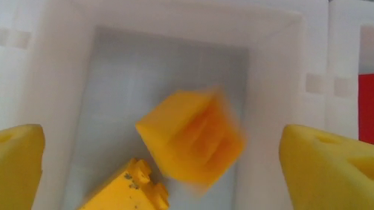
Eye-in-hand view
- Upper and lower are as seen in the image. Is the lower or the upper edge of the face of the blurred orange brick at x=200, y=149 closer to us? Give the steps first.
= Normal (right, down, forward): [0.39, -0.36, -0.85]
Result: The lower edge
